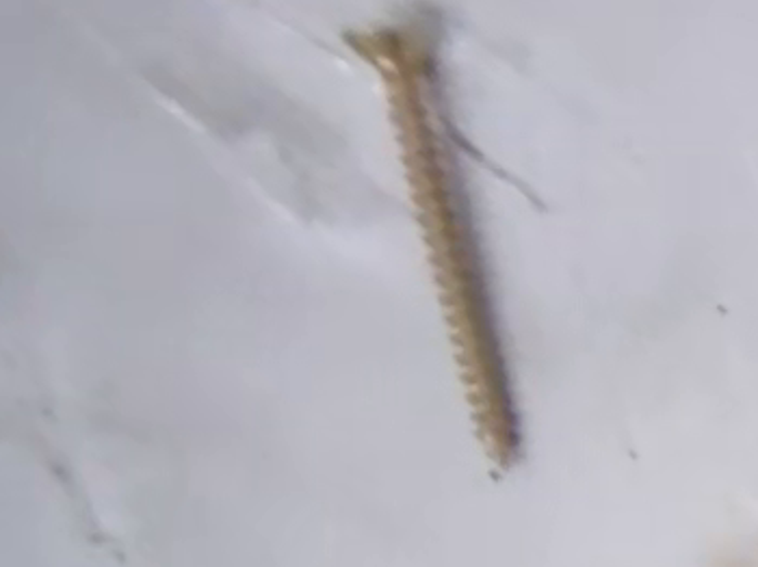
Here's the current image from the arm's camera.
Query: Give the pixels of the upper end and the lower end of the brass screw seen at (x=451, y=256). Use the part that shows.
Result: (x=390, y=19) and (x=504, y=468)
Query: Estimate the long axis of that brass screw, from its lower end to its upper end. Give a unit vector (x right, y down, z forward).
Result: x=-0.07, y=-0.91, z=0.41
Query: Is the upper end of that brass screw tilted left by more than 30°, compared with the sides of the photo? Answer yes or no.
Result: no
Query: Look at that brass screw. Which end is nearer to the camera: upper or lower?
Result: the lower end
